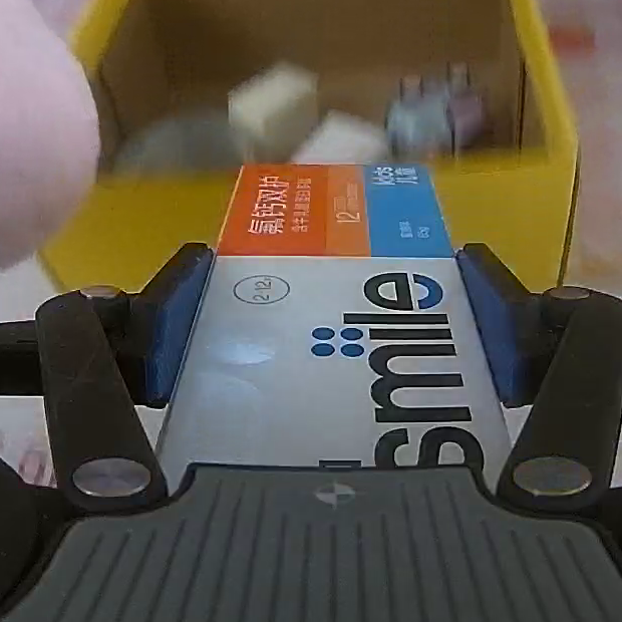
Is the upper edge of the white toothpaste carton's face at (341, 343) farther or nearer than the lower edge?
farther
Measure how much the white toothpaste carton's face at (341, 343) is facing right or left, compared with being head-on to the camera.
right by 4°
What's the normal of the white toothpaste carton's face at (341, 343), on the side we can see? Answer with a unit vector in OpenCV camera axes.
x=0.02, y=-0.83, z=-0.56
